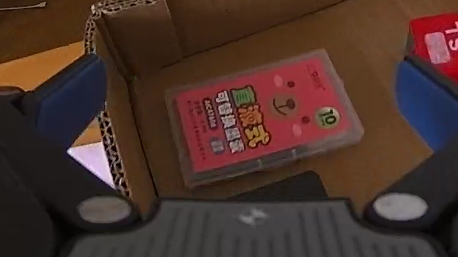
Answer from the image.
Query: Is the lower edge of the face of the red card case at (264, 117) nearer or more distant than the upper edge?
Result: nearer
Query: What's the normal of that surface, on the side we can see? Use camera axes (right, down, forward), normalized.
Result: (-0.05, -0.42, -0.91)
